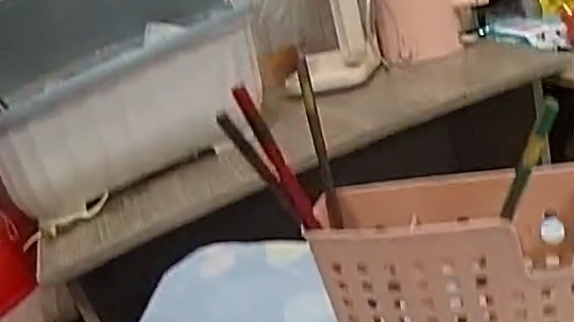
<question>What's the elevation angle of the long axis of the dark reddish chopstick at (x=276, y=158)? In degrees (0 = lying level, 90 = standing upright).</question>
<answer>81°</answer>
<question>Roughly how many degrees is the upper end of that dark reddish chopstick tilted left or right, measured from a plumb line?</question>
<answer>9° left</answer>
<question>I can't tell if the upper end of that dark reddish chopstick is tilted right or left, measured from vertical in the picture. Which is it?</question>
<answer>left</answer>
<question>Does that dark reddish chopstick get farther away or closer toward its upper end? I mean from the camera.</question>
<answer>closer</answer>
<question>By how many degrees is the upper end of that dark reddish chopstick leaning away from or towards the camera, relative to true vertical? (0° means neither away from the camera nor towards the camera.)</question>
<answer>0°</answer>
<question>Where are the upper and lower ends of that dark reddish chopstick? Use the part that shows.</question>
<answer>(x=236, y=85) and (x=316, y=230)</answer>
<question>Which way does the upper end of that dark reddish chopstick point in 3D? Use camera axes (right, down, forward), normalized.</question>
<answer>[-0.47, -0.82, -0.33]</answer>
